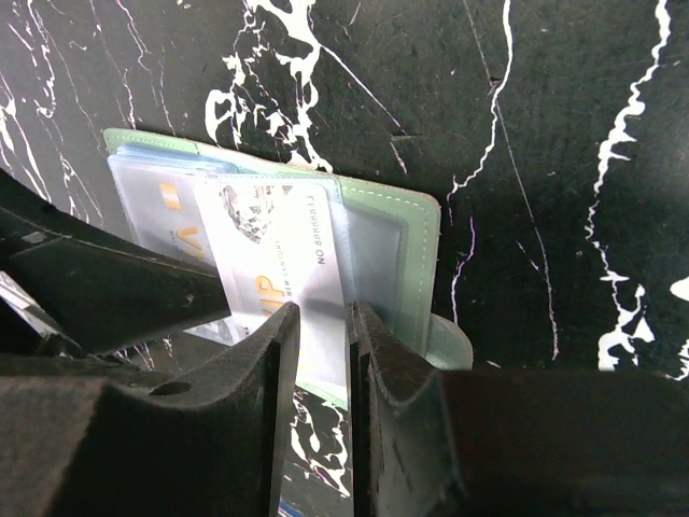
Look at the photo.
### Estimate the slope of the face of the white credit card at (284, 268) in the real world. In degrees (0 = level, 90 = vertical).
10°.

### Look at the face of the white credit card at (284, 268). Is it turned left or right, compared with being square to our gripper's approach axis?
Left.

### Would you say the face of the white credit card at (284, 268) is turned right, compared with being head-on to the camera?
No.

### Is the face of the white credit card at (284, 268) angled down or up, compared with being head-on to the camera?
Down.

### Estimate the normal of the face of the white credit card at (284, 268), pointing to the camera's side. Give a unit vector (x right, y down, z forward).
x=-0.41, y=0.44, z=-0.80

